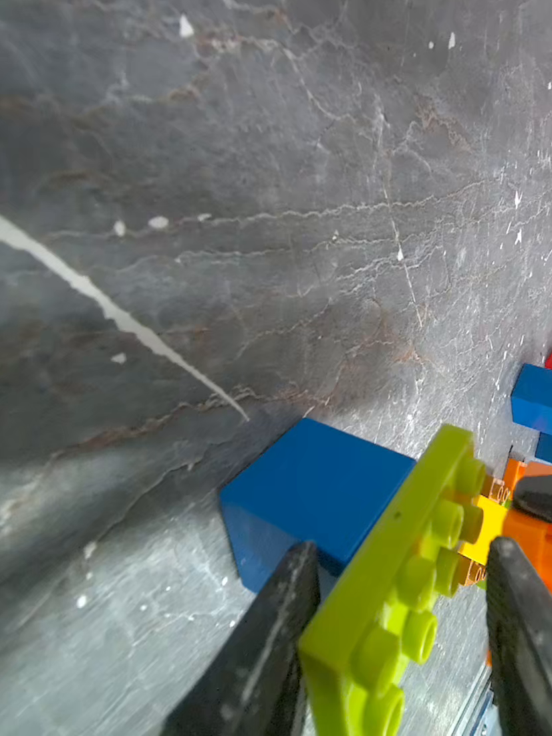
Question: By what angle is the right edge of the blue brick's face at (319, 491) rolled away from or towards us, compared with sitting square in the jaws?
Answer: towards us by 2 deg

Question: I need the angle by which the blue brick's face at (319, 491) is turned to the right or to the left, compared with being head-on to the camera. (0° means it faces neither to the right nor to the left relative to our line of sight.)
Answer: to the left by 11 deg

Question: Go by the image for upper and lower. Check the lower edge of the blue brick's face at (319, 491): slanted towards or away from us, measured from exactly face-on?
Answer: towards us

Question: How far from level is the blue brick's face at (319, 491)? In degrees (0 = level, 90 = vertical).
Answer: 88 deg

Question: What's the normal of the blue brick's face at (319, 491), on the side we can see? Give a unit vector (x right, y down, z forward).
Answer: [-0.16, -0.85, -0.50]

